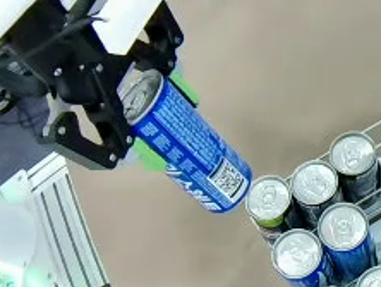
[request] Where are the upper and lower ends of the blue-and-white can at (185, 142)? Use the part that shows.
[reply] (133, 81) and (239, 202)
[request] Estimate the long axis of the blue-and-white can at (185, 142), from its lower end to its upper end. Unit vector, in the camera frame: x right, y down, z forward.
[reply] [-0.56, -0.61, -0.56]
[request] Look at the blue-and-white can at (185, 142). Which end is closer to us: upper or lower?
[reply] Upper
